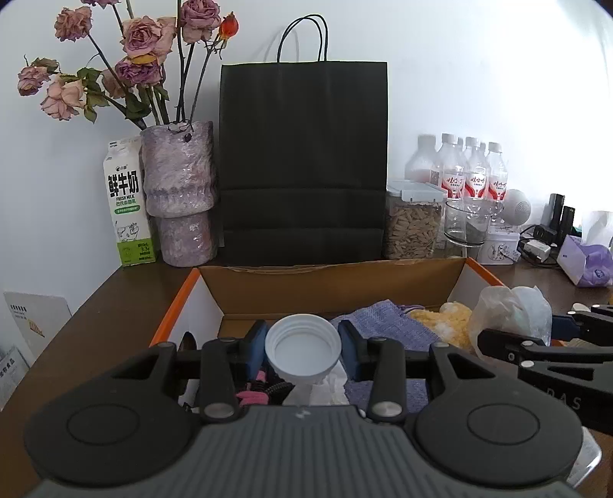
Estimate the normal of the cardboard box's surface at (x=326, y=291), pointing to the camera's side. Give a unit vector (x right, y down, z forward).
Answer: [0.07, 0.40, -0.91]
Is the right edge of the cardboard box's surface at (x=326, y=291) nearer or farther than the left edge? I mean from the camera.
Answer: farther
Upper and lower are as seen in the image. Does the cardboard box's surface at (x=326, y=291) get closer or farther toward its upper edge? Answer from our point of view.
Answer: closer
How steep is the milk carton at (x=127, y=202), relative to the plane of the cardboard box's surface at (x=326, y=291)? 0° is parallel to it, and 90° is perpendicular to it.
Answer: 2°
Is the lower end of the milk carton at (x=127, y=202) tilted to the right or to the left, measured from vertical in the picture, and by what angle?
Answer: 11° right
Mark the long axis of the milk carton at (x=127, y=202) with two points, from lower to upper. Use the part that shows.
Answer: (x=142, y=264) and (x=117, y=140)
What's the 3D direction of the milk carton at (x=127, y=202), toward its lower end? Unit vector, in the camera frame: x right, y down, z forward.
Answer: [0.06, 0.93, 0.37]
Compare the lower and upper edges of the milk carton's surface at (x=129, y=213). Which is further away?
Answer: lower
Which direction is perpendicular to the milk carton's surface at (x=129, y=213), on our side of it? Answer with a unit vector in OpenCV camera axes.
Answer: [0.31, 0.35, -0.89]
